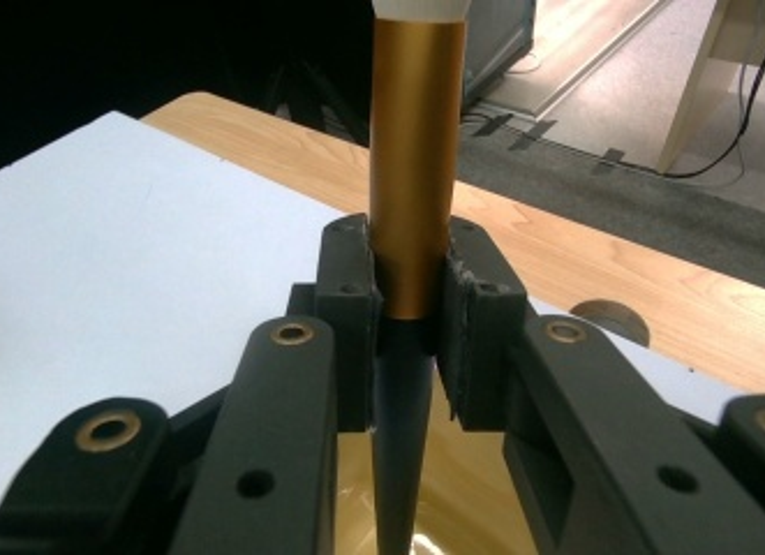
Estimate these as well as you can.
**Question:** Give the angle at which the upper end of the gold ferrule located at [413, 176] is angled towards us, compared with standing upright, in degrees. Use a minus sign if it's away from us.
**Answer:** -24

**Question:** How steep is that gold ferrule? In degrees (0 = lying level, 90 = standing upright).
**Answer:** 66°.

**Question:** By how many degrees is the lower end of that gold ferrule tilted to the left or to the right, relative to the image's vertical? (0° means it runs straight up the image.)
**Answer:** Left by 3°.

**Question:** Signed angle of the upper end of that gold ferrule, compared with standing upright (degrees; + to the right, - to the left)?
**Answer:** 4

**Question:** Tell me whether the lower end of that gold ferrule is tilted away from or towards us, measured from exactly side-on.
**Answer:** Away.

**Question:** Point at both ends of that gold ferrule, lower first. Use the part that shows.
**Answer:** [406, 317] and [421, 20]

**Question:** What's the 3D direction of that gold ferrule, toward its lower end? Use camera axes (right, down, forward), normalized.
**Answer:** x=-0.03, y=0.92, z=0.40

